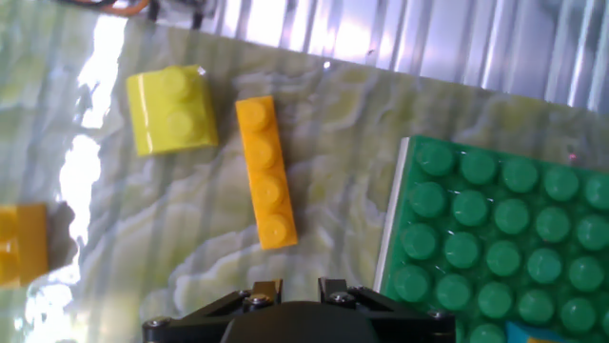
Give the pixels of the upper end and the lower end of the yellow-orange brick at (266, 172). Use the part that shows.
(254, 98) and (279, 247)
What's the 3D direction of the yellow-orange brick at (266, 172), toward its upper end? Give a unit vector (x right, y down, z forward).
[-0.17, -0.99, 0.00]
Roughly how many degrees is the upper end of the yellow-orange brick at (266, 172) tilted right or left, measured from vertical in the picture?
10° left.
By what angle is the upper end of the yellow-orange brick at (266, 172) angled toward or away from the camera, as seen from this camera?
0°.
